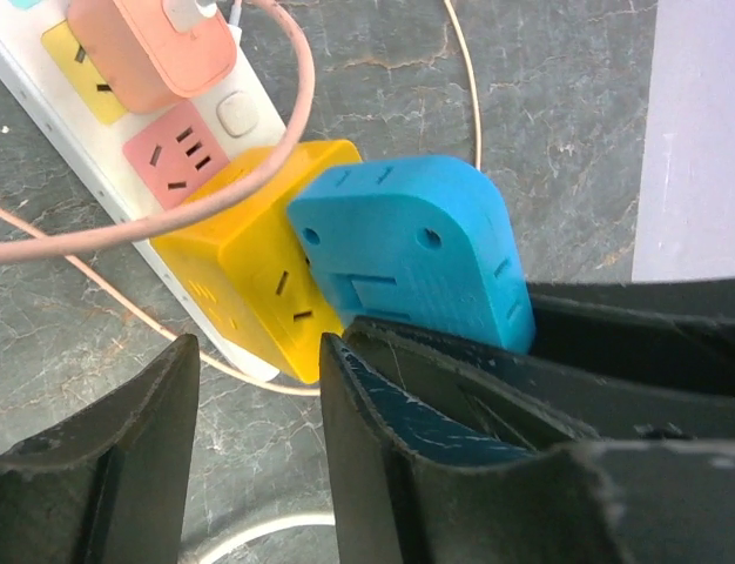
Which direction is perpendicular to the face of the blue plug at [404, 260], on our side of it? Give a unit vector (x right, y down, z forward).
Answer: [-0.47, 0.64, -0.61]
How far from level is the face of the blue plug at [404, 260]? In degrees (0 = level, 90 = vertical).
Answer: 78 degrees
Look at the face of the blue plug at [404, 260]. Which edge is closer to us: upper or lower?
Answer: upper
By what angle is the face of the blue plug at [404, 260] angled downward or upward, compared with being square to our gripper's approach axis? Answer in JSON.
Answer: {"direction": "down", "degrees": 1}
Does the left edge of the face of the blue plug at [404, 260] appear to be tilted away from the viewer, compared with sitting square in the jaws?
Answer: yes
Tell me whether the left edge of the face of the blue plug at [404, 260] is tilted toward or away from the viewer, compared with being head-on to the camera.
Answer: away
